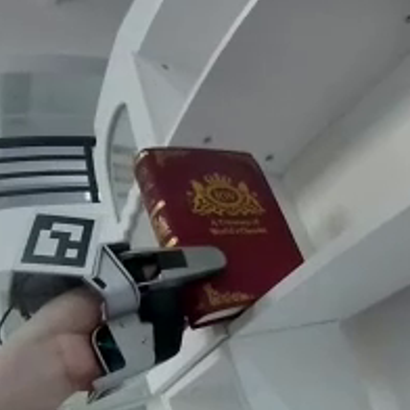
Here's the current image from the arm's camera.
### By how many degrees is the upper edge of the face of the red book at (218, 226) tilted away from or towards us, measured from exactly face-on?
40° away from us

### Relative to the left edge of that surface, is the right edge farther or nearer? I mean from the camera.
farther

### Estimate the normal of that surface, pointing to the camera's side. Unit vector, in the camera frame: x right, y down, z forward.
[0.28, -0.66, -0.70]

